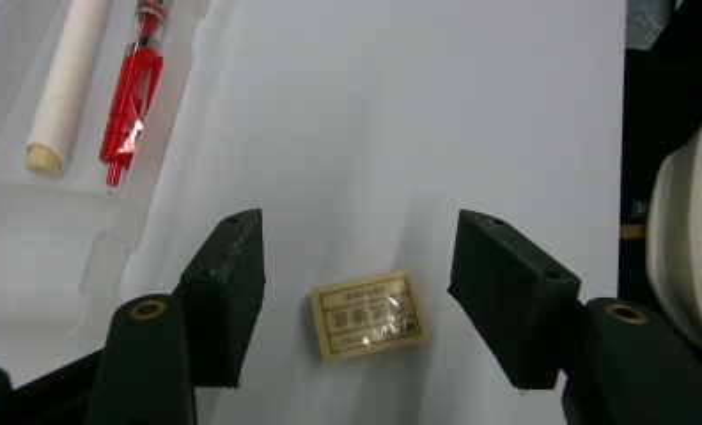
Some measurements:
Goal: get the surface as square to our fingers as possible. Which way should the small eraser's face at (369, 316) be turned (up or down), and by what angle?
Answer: Turn it down by 32 degrees
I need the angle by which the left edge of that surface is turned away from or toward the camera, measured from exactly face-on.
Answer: Toward by 6 degrees
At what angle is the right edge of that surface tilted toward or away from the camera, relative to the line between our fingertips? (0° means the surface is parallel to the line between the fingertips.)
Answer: Toward by 1 degree
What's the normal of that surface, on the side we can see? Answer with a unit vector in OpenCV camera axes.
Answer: x=0.05, y=-0.25, z=-0.97
